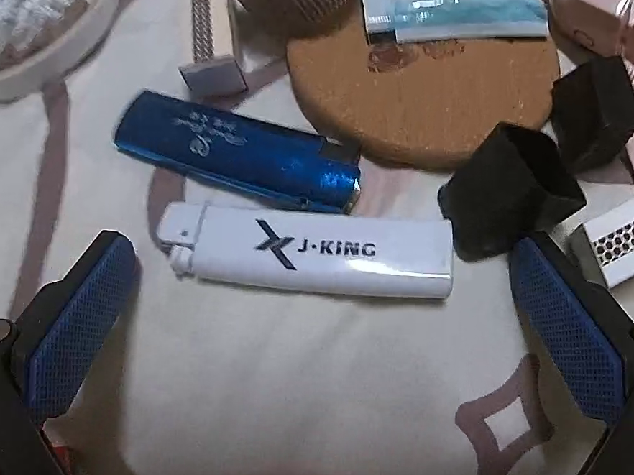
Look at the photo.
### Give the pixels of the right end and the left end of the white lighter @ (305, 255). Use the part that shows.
(454, 261) and (157, 237)

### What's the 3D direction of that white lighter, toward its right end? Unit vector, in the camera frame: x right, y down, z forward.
x=0.99, y=0.07, z=-0.12

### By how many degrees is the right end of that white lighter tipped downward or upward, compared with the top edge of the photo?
5 deg down

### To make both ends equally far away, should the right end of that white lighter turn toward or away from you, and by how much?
turn it 9 deg away from me

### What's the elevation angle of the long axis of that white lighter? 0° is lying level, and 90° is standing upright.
2 deg

